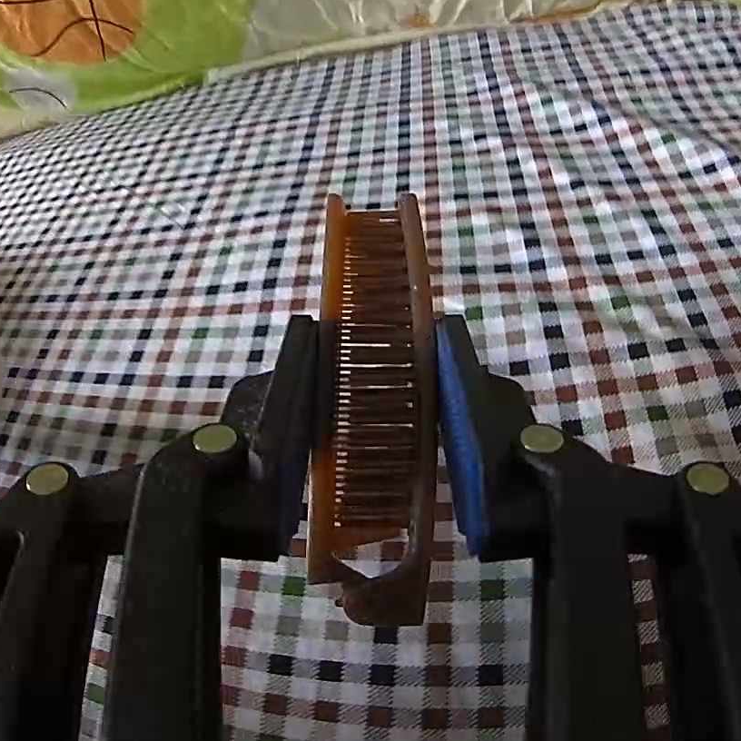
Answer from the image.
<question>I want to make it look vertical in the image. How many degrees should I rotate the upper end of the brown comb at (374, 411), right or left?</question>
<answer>Turn it left by 3 degrees.</answer>
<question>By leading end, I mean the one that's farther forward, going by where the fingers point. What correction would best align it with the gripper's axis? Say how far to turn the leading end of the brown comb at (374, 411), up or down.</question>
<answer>Turn it down by 36 degrees.</answer>
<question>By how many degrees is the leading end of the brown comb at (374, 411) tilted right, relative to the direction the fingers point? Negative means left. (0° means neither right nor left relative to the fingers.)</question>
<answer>4</answer>
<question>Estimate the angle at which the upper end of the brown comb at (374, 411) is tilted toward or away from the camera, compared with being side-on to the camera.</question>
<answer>Away by 19 degrees.</answer>
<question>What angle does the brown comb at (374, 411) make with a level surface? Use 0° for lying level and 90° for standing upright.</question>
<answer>14 degrees.</answer>
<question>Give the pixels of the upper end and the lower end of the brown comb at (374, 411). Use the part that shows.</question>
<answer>(385, 194) and (361, 624)</answer>
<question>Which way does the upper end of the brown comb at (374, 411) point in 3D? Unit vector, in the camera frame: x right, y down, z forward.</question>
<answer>x=0.05, y=-0.94, z=0.34</answer>
